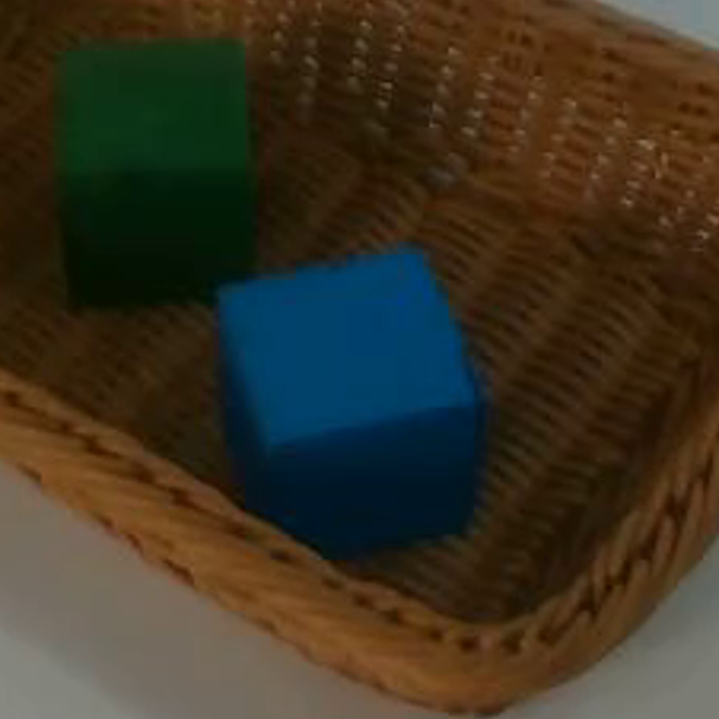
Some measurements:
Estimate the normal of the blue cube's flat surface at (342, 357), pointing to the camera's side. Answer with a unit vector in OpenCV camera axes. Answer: x=0.02, y=-0.65, z=-0.76
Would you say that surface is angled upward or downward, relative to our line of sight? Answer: upward
